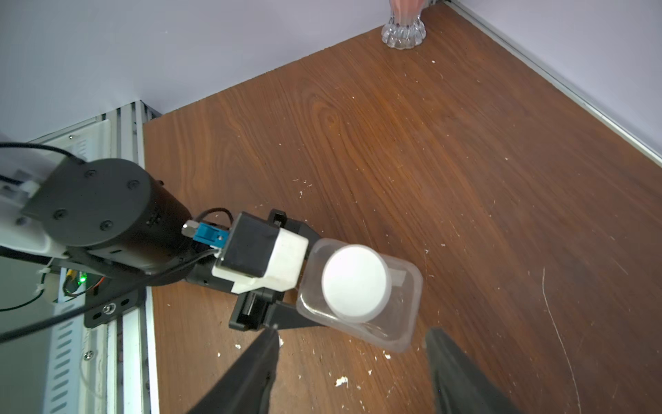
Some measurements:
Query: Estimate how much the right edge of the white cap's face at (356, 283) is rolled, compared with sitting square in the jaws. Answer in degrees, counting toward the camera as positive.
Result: 6
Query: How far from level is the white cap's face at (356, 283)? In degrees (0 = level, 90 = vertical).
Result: 9 degrees
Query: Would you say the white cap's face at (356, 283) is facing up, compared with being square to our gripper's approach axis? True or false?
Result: True
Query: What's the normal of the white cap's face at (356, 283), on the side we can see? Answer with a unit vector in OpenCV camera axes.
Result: x=-0.14, y=-0.31, z=-0.94
